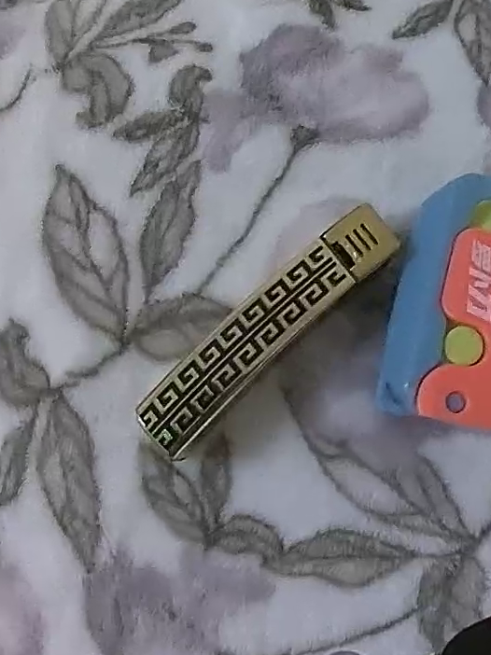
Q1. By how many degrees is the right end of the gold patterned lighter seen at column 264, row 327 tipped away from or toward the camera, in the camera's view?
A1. 7 degrees away from the camera

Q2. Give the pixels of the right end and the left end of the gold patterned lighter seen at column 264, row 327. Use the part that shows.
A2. column 386, row 221 and column 153, row 443

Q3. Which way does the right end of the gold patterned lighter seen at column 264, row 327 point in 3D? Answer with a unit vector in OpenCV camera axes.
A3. (0.75, -0.65, 0.09)

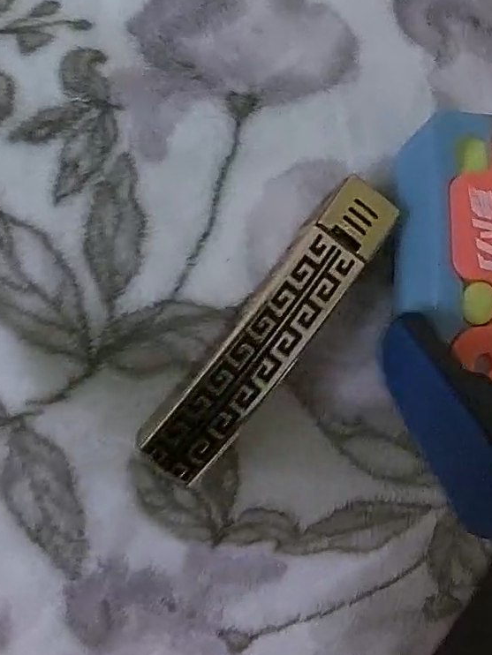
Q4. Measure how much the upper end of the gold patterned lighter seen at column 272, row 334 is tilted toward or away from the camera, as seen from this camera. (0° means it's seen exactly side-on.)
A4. 7 degrees away from the camera

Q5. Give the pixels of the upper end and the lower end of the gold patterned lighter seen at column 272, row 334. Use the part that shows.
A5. column 372, row 185 and column 161, row 474

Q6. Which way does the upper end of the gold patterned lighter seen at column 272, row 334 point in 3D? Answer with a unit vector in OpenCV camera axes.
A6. (0.59, -0.80, 0.08)

